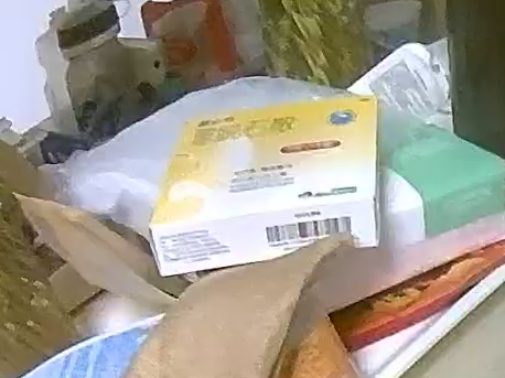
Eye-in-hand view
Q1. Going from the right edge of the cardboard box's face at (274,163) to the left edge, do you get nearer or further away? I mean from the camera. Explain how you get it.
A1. Normal (right, down, forward): x=-0.18, y=-0.83, z=-0.53
Result: further away

